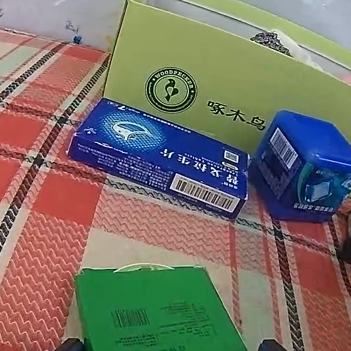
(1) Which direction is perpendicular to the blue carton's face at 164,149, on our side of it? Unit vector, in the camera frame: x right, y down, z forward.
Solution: (0.33, -0.75, -0.57)
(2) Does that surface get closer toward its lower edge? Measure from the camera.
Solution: yes
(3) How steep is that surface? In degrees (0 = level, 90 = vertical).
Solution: 2°
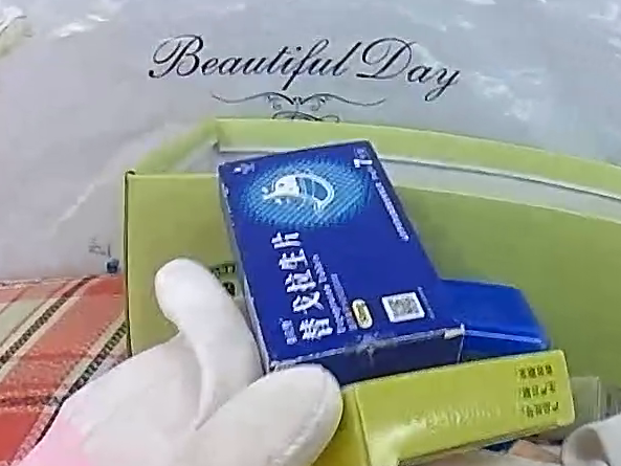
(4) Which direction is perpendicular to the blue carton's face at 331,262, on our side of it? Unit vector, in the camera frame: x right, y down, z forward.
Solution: (-0.01, -0.78, -0.62)
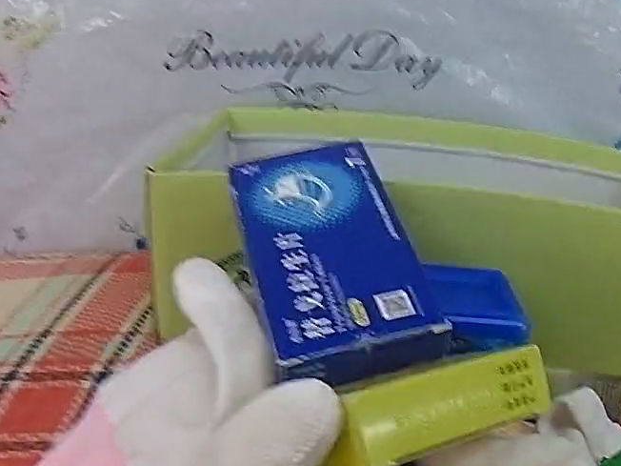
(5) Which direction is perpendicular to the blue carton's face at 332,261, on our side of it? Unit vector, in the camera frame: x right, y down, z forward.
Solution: (-0.05, -0.74, -0.67)
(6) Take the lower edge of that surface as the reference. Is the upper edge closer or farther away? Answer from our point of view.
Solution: farther away
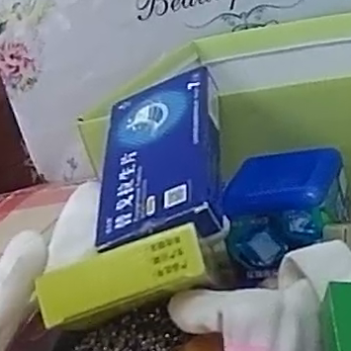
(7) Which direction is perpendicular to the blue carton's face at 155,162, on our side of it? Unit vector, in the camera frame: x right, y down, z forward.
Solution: (-0.45, -0.68, -0.58)
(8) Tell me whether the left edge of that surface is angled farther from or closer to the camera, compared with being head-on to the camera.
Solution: farther from the camera
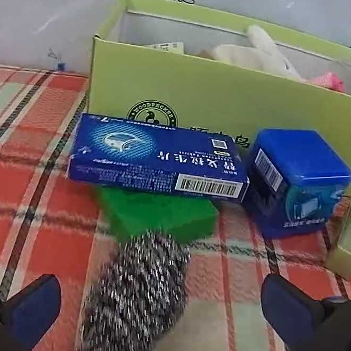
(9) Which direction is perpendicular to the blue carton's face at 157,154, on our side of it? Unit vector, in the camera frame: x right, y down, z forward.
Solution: (0.23, -0.78, -0.58)
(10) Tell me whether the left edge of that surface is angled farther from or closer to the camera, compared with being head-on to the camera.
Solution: closer to the camera
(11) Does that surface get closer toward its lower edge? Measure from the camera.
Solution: yes
